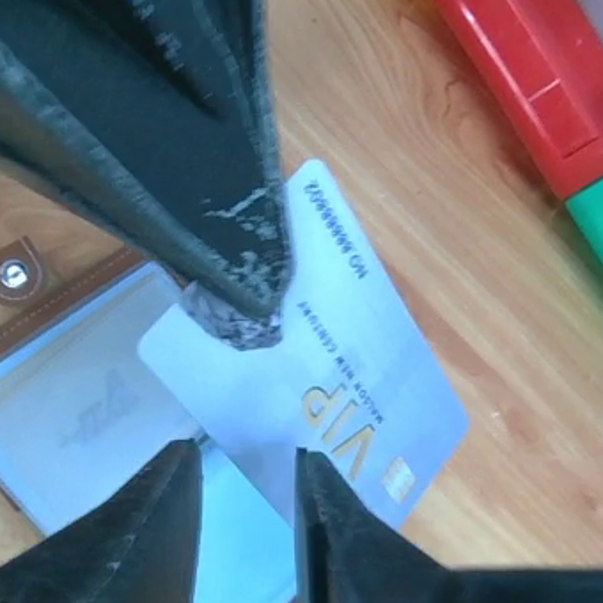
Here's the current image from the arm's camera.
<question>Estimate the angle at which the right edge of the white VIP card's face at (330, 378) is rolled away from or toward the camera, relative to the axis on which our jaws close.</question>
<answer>39° away</answer>
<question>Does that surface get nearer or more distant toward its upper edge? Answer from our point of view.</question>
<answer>Nearer</answer>
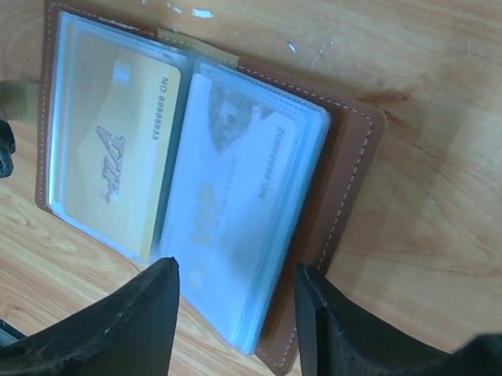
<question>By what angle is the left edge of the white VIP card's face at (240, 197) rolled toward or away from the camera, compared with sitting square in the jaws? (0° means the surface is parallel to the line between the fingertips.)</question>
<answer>34° away</answer>
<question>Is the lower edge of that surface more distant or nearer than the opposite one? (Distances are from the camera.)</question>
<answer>More distant</answer>
